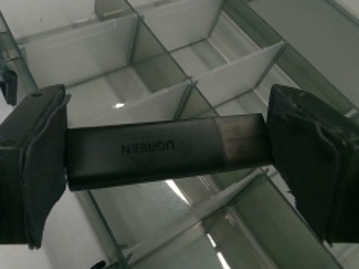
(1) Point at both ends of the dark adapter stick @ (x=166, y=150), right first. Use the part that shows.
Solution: (x=269, y=139) and (x=66, y=161)
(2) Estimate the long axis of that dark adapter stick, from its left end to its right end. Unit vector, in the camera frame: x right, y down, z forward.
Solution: [0.97, -0.11, 0.22]
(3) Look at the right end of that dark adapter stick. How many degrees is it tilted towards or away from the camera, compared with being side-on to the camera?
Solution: 11 degrees away
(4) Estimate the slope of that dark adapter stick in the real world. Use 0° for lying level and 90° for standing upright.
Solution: 6 degrees
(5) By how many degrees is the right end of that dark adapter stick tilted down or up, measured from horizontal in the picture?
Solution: 6 degrees up
